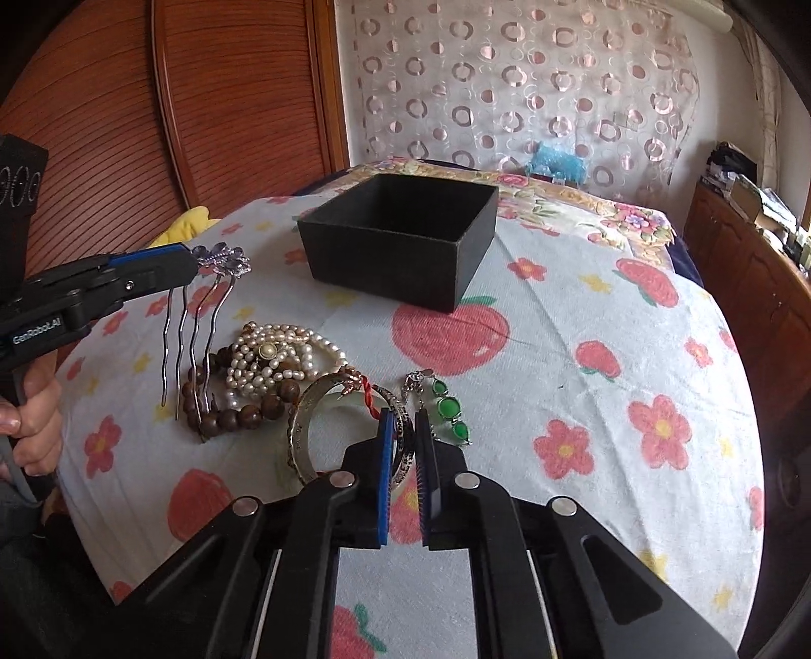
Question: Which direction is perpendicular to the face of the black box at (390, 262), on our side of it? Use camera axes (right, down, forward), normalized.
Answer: (-0.43, 0.65, -0.63)

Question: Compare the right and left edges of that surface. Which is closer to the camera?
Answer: the right edge

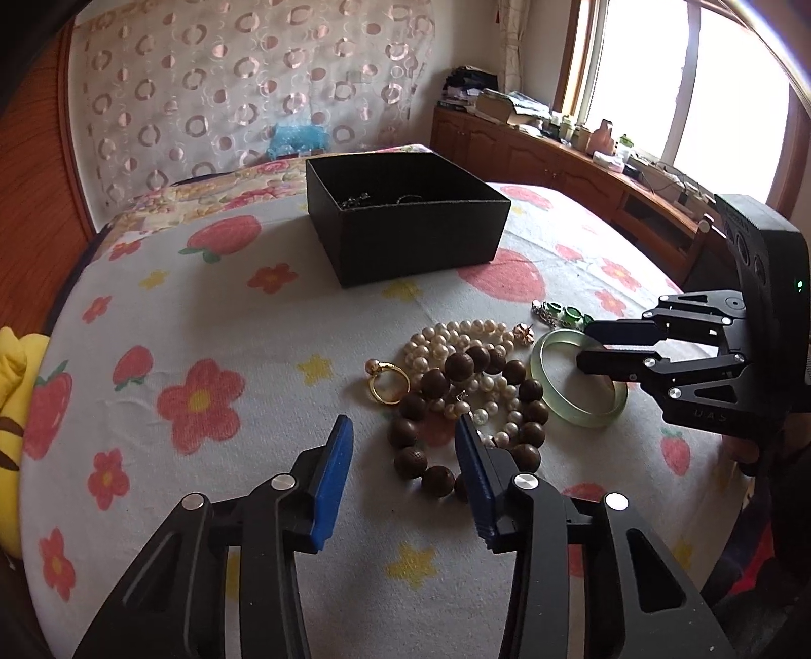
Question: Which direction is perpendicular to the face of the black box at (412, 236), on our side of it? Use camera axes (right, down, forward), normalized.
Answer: (0.41, 0.69, -0.60)

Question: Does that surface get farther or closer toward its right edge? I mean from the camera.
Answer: farther

